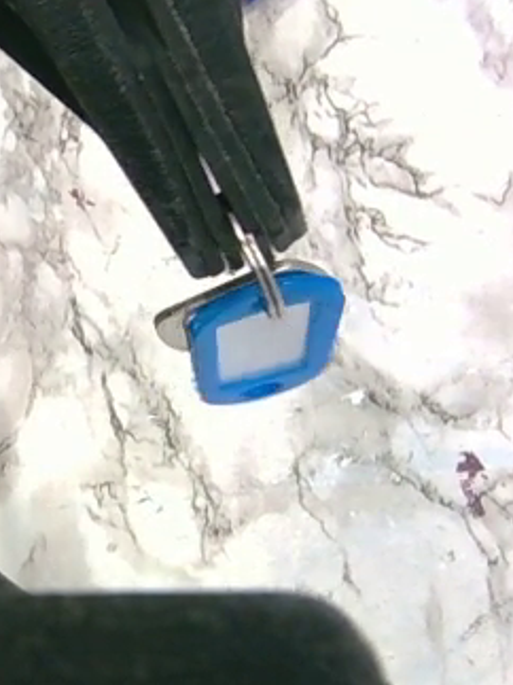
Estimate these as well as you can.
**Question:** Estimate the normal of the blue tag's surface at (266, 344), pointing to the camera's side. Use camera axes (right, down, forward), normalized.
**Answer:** x=0.19, y=0.78, z=-0.59

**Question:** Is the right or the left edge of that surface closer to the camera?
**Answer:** Left.

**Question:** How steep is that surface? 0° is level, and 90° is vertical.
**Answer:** 74 degrees.

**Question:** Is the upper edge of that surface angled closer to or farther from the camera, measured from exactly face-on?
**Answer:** Closer.

